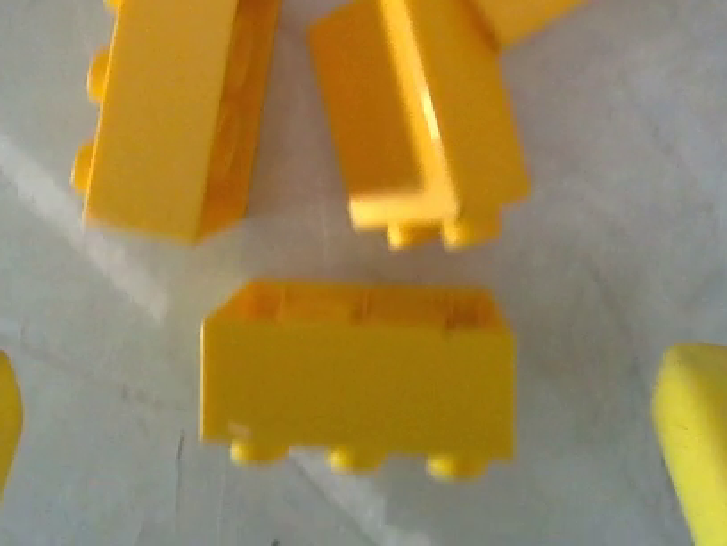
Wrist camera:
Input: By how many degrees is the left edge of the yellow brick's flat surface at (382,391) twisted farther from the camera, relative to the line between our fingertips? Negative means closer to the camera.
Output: 6
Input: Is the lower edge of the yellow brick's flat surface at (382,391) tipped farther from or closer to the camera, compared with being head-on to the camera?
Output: Farther.
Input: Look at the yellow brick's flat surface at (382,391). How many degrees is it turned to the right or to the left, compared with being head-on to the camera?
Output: Left by 2 degrees.
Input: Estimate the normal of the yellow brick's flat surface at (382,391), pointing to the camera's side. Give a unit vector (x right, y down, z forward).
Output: [-0.06, 0.17, -0.98]
